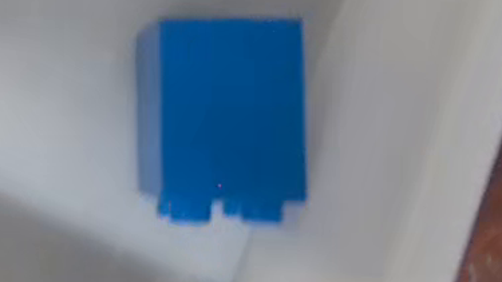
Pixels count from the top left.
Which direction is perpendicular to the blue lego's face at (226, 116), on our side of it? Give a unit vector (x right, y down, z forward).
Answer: [0.26, 0.00, -0.97]
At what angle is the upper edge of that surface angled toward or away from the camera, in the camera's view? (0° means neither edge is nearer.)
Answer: 2 degrees away
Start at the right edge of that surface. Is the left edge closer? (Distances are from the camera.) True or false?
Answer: true
